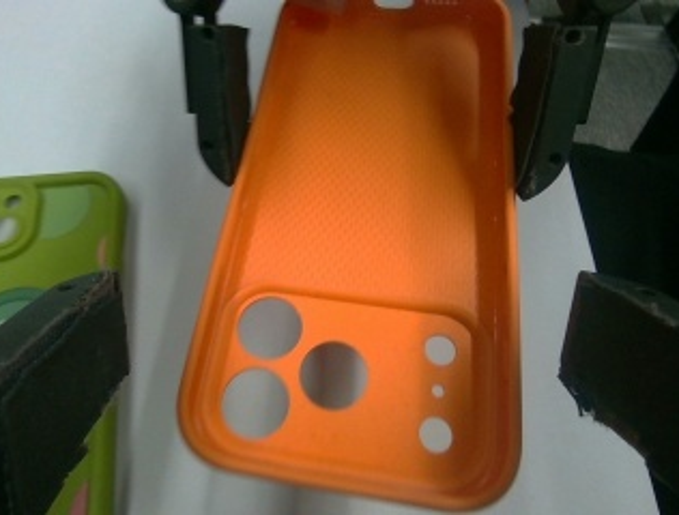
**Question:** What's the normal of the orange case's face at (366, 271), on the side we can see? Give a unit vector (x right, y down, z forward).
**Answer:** x=0.02, y=-0.38, z=-0.92

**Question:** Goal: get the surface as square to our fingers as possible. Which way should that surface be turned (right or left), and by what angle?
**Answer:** Turn it 4 deg right

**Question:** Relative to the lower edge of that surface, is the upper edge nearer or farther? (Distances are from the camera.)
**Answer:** Farther

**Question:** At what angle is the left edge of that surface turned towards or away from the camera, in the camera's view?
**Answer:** 5 deg towards the camera

